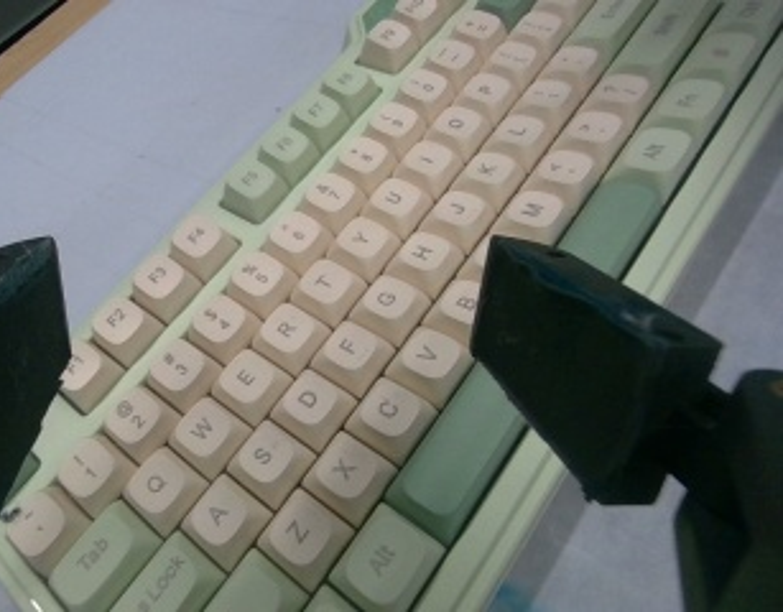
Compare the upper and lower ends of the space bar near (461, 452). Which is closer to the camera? the lower end
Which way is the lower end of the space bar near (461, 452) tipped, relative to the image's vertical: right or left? left
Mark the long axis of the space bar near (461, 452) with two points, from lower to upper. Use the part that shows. (415, 523) and (506, 381)
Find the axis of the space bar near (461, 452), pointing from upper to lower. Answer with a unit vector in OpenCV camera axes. (-0.53, 0.72, -0.44)
